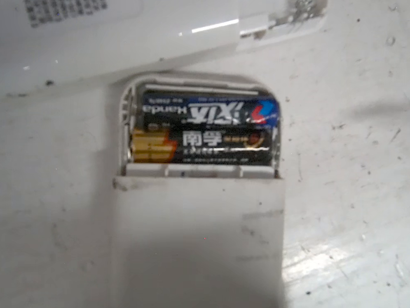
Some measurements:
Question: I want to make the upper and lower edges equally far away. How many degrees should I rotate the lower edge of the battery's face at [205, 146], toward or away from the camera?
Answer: Turn it 1° away from the camera.

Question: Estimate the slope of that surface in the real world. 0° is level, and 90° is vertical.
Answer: 0°.

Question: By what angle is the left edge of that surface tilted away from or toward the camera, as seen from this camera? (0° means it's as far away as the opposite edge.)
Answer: 7° toward.

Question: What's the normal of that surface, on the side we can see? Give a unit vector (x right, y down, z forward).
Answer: (0.12, 0.00, -0.99)

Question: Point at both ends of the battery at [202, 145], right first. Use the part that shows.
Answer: [273, 145] and [130, 146]

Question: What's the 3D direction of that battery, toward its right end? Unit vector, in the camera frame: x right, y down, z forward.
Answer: (0.99, -0.01, 0.12)

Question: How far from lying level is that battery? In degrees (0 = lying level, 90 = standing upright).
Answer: 0°.

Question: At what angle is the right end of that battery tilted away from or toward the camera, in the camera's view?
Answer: 7° away.

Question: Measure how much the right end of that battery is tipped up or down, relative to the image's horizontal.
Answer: 0°.

